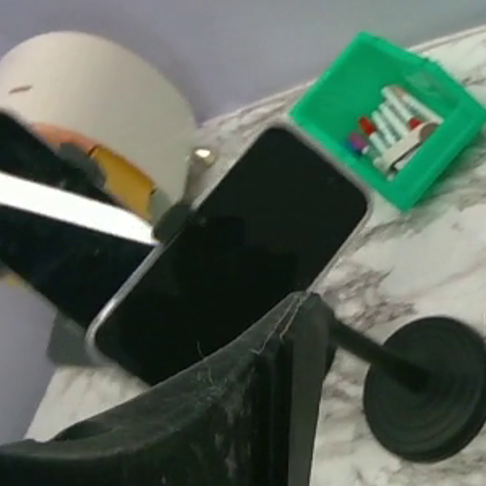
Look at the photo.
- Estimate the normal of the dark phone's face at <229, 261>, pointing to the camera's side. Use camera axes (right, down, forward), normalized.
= [0.06, 0.02, -1.00]
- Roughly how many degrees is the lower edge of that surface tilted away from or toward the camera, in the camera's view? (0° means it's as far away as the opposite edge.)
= 3° away from the camera
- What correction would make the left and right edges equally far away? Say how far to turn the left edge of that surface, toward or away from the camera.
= Turn it 2° away from the camera
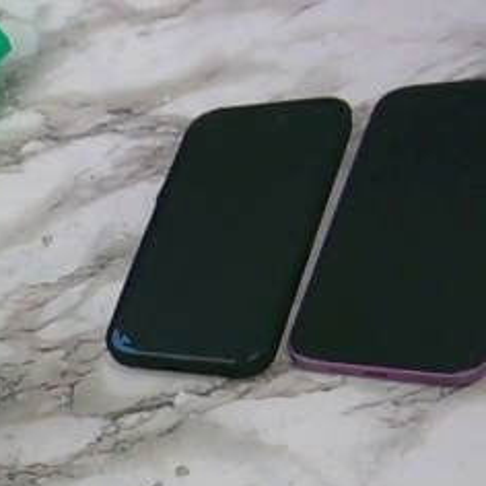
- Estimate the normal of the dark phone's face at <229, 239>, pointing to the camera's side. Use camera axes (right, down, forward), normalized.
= [-0.16, -0.63, -0.76]
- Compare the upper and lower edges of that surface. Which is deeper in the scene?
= The upper edge
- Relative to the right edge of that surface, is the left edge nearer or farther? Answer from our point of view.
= Farther
